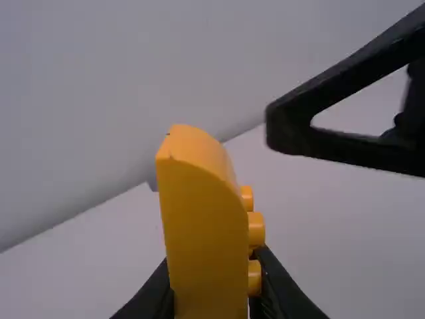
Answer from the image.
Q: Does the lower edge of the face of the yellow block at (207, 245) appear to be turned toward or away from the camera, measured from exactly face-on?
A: away
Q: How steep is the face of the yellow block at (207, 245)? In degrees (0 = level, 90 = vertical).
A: 62°
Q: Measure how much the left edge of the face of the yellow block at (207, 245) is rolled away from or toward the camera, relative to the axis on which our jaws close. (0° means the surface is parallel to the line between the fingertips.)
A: 3° toward
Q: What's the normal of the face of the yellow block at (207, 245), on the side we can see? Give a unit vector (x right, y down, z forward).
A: x=0.03, y=0.29, z=-0.96
